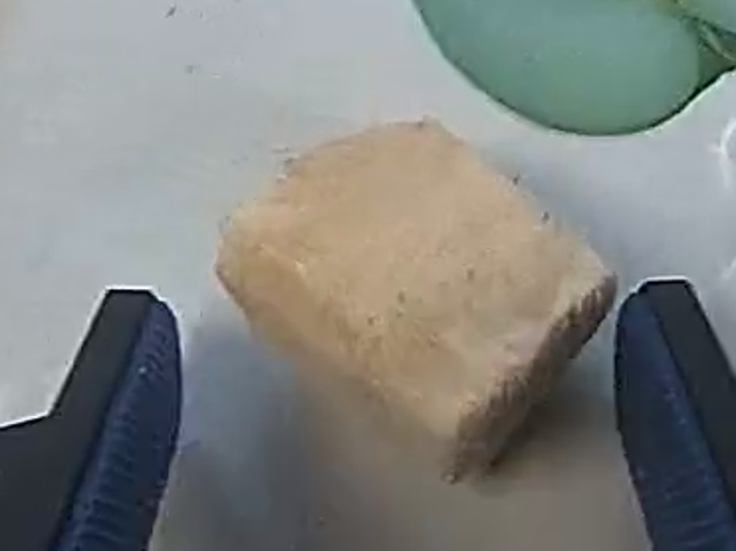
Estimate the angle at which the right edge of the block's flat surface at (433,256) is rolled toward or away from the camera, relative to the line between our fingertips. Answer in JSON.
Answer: {"direction": "away", "degrees": 3}
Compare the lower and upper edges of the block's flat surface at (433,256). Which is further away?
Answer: Upper.
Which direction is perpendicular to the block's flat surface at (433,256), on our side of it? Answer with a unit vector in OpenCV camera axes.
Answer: x=0.05, y=-0.49, z=-0.87
